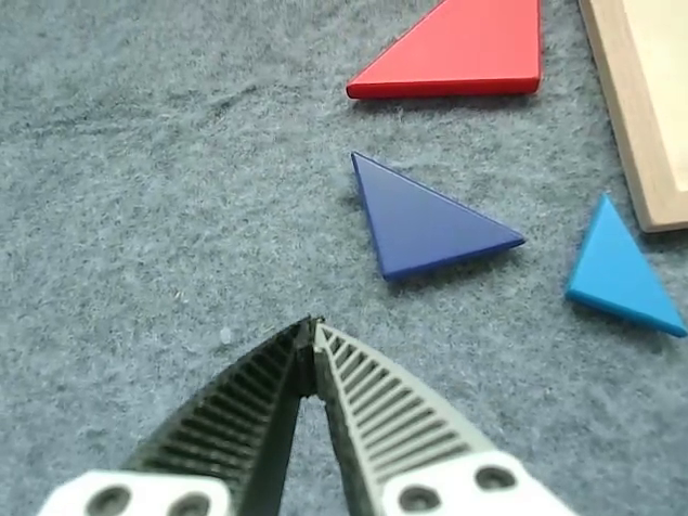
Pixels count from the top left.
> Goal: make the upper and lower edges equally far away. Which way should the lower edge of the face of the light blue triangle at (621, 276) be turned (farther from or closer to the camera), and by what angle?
Turn it farther from the camera by 16 degrees
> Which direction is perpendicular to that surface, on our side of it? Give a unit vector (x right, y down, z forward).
[-0.18, -0.29, -0.94]
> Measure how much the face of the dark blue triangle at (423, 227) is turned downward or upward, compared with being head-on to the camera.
Up by 17 degrees
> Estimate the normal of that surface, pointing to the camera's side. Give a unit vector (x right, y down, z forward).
[-0.17, -0.23, -0.96]
